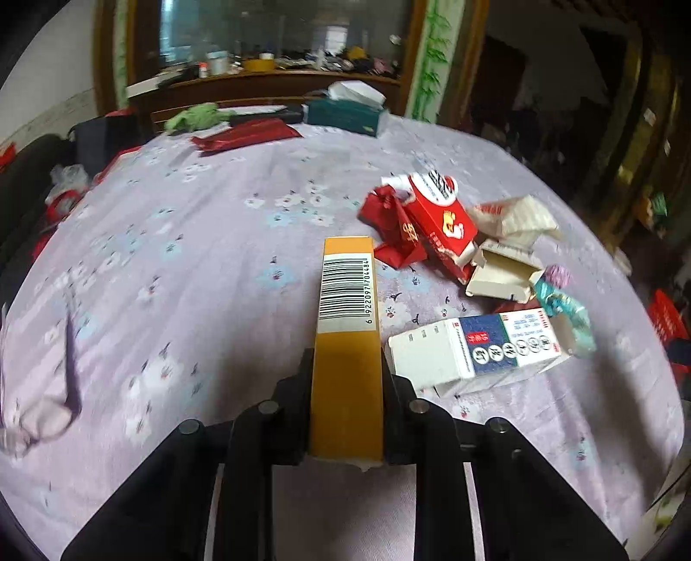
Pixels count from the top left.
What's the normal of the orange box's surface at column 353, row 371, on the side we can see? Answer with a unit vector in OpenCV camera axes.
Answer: (-0.12, -0.64, -0.76)
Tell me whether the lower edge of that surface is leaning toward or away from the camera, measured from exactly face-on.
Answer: Toward
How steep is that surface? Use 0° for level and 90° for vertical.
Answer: 14°
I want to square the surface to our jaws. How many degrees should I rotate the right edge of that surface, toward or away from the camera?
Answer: Turn it 8° away from the camera
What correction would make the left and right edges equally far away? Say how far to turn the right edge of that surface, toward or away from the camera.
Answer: Turn it 6° away from the camera
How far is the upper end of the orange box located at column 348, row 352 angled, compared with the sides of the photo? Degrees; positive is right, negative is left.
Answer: 1
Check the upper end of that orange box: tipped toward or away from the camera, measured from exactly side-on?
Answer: Away
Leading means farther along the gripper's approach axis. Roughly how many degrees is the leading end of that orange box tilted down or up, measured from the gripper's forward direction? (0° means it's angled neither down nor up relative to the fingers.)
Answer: 36° up
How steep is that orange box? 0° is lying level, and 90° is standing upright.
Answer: 2°
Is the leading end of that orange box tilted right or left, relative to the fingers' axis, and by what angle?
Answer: 2° right
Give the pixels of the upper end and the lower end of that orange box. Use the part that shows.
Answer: column 350, row 236 and column 345, row 466
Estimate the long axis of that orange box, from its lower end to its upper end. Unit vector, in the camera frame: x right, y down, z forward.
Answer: (0.02, -0.77, 0.64)
